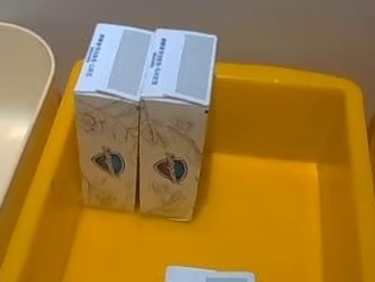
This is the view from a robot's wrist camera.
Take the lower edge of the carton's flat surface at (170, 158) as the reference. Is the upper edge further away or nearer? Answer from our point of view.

Nearer

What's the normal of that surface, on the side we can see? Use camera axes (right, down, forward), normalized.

[-0.13, 0.69, -0.72]

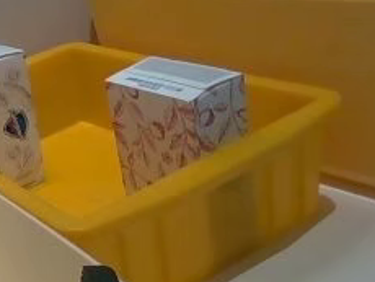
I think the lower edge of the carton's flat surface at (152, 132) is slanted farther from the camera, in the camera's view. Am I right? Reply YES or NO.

YES

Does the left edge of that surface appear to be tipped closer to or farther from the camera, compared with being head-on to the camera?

Farther from the camera

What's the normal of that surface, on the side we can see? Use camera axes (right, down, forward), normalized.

[-0.66, 0.46, -0.60]

